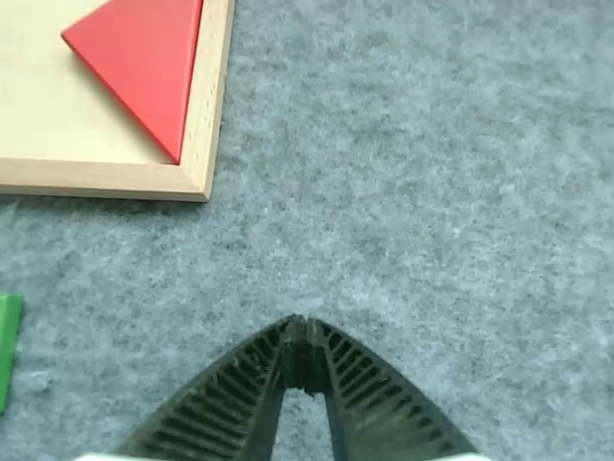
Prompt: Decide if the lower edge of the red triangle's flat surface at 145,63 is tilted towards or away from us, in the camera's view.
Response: Towards us.

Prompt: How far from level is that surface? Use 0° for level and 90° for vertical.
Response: 2 degrees.

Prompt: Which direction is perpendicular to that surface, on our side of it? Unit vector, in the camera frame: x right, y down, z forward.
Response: [-0.02, -0.28, -0.96]

